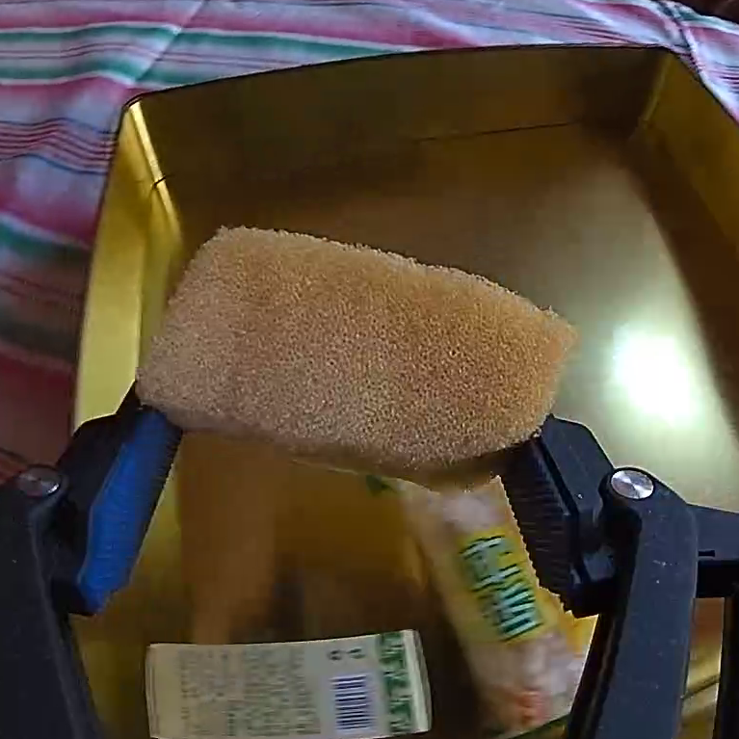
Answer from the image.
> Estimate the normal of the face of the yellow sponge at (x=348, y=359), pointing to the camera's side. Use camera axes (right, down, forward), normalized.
(0.01, -0.21, -0.98)
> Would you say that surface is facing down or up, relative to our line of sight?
up
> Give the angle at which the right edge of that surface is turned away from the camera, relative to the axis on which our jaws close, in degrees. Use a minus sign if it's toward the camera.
-4
